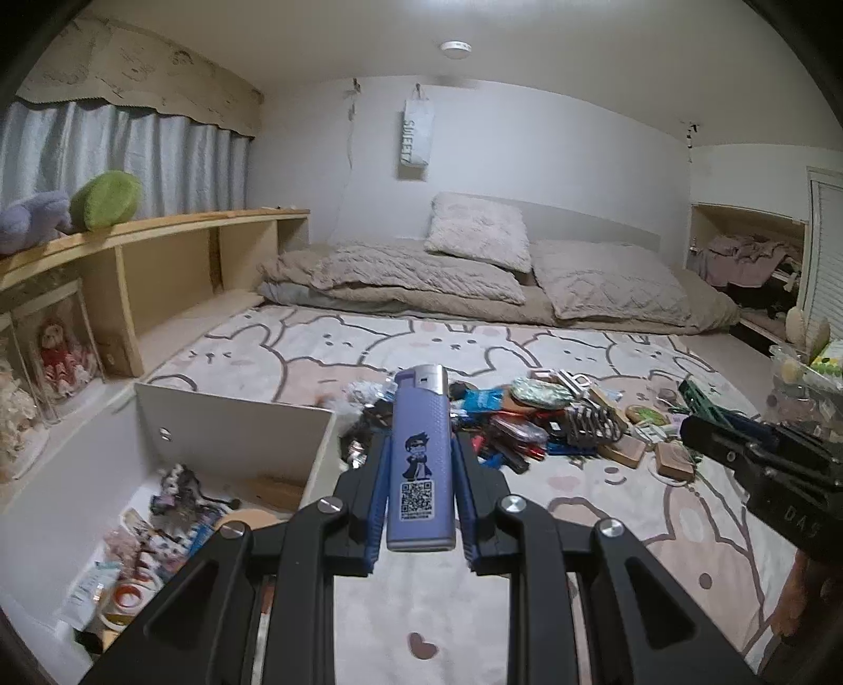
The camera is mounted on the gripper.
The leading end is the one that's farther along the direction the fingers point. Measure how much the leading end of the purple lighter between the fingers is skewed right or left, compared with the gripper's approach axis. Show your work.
Ends: upper (424, 364); lower (417, 551)
Axis, lower to upper (right, down, forward): (0.03, -0.66, 0.75)
Fingers: (-0.02, -0.21, 0.98)
Result: Right by 3 degrees
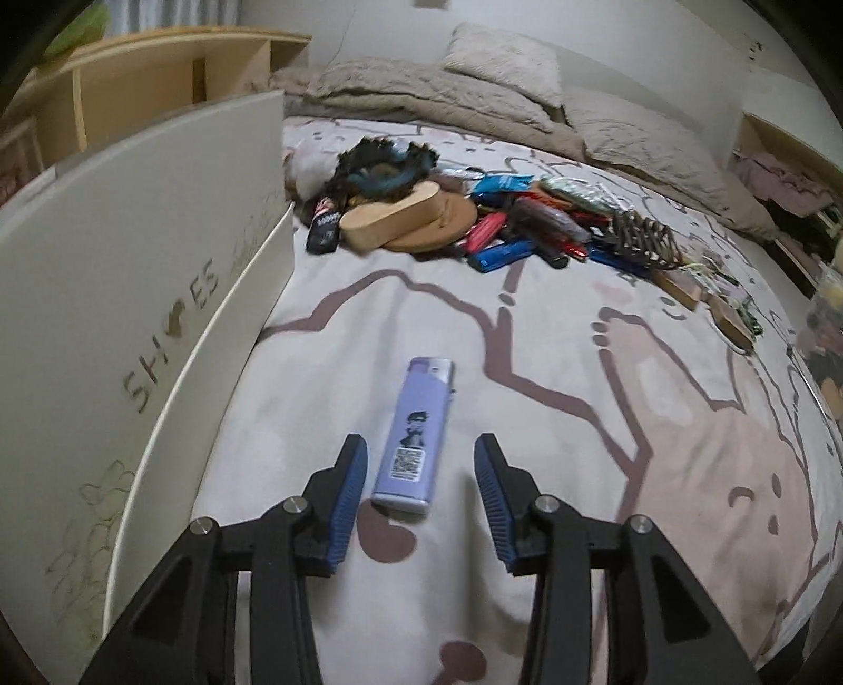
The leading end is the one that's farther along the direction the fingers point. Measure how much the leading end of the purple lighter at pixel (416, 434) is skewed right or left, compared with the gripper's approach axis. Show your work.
Ends: upper (432, 356); lower (399, 511)
Axis, lower to upper (right, down, forward): (0.17, -0.69, 0.71)
Fingers: (-0.02, -0.21, 0.98)
Result: Right by 12 degrees
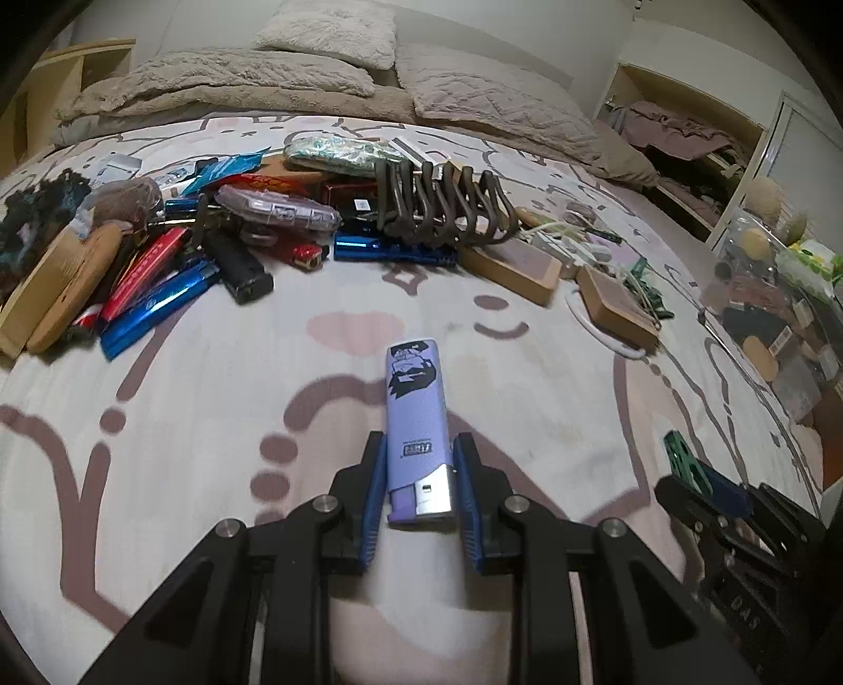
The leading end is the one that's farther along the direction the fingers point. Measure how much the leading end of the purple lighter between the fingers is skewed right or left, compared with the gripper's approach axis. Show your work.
Ends: upper (410, 340); lower (425, 522)
Axis, lower to upper (right, down, forward): (-0.08, -0.72, 0.69)
Fingers: (-0.02, -0.21, 0.98)
Result: Left by 5 degrees
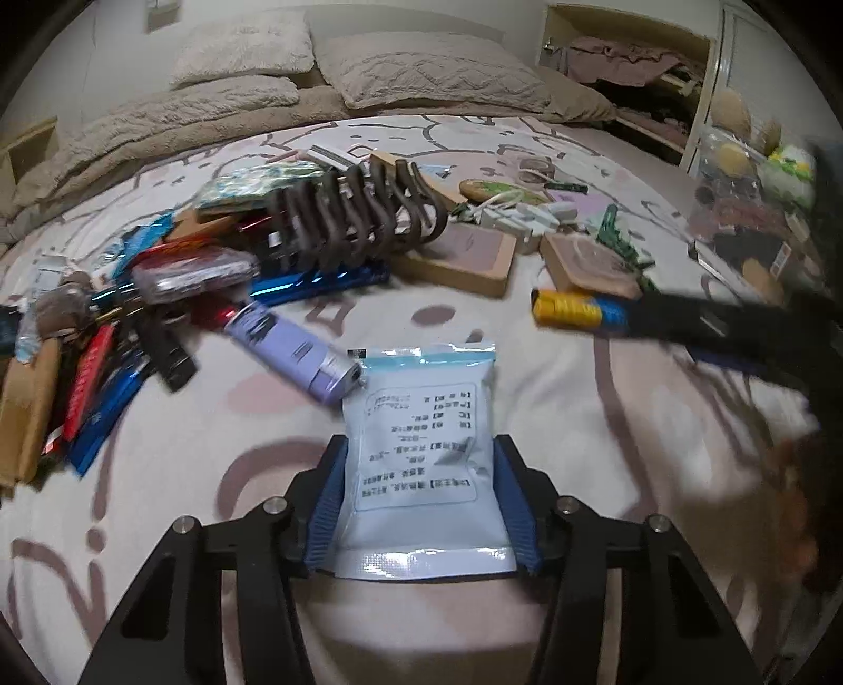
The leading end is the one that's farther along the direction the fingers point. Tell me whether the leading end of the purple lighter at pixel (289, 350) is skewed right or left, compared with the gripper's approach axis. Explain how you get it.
Ends: left (228, 306); right (352, 393)
Axis, right to left (right, down, forward): (-0.84, -0.43, 0.34)
Fingers: (-0.02, -0.21, 0.98)
Result: Left
